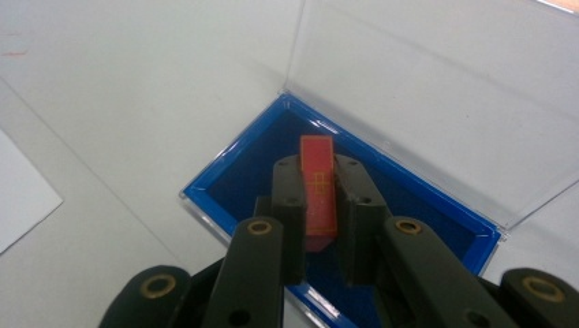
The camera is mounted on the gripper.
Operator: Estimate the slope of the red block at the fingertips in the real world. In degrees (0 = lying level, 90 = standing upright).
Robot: 1 degree.
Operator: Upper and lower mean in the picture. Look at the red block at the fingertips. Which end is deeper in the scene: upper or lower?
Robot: The upper end.
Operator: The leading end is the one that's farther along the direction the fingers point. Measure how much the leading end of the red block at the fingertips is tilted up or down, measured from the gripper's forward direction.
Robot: Up by 47 degrees.
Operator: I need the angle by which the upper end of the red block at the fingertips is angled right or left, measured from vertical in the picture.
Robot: Left by 6 degrees.
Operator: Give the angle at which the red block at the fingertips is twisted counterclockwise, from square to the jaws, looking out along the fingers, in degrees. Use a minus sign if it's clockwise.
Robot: 5
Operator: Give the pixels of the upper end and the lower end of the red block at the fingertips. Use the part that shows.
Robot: <314, 134> and <326, 250>
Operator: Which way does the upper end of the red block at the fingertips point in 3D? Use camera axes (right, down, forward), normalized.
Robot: x=-0.06, y=-0.91, z=0.42
